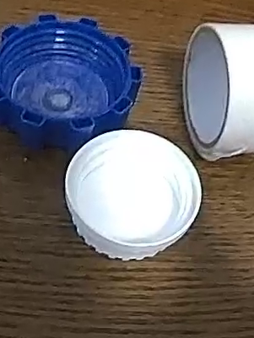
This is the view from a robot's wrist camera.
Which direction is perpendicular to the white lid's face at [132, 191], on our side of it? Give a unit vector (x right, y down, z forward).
[0.17, -0.46, -0.87]
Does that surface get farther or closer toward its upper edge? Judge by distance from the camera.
farther
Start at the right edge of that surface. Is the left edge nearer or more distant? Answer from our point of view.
nearer
